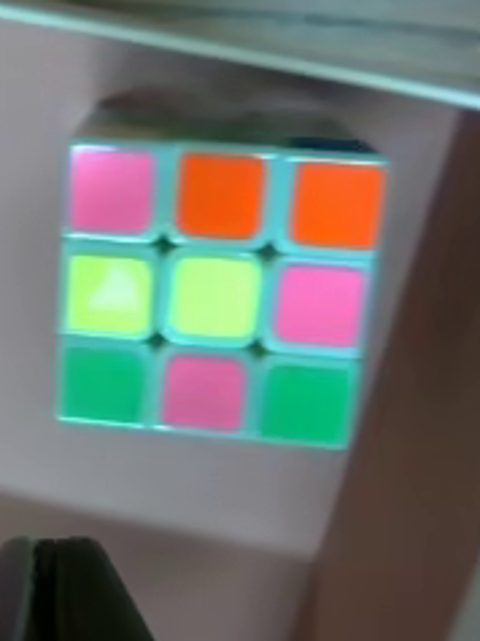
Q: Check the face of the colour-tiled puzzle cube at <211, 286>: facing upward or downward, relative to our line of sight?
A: Down
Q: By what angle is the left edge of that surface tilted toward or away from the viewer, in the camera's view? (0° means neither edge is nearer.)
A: 3 degrees toward
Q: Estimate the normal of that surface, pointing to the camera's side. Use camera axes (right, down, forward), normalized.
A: [0.08, 0.33, -0.94]
